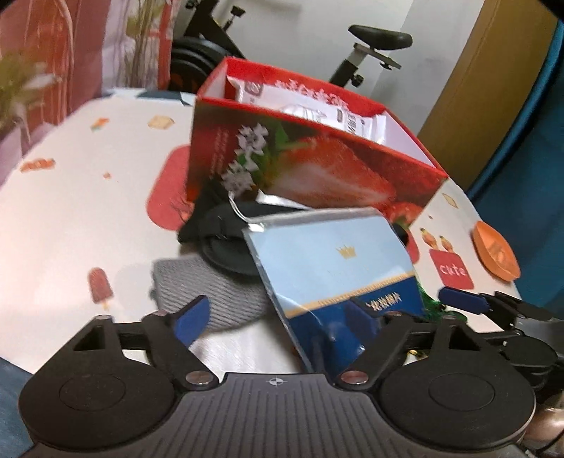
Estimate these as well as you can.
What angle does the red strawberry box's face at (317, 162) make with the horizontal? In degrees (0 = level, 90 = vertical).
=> 89 degrees
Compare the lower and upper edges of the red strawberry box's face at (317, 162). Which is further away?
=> the lower edge
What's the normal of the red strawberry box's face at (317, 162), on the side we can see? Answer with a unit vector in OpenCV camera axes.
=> [0.05, 0.72, -0.69]
